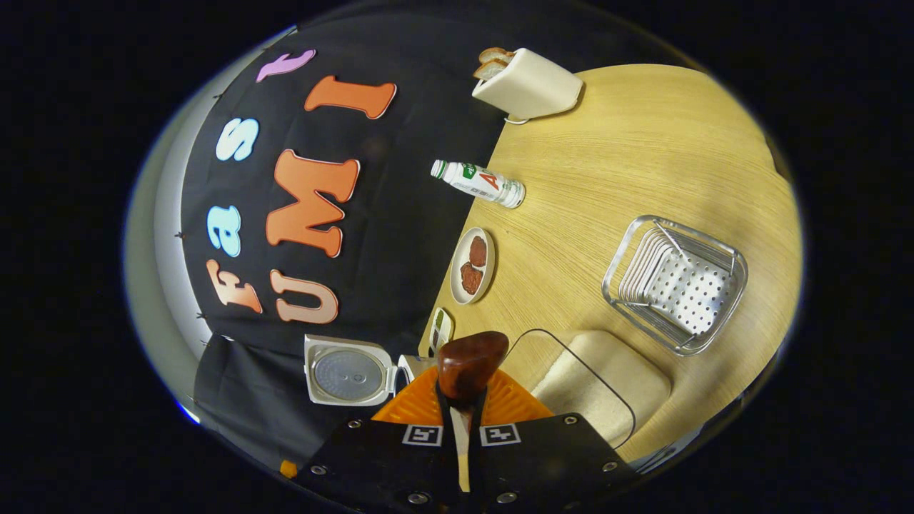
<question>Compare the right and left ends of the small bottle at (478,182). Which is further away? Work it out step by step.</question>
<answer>Ends: right (522,200); left (432,166)
Axis, left to right (right, down, forward): [0.92, 0.29, 0.26]
Result: Right</answer>
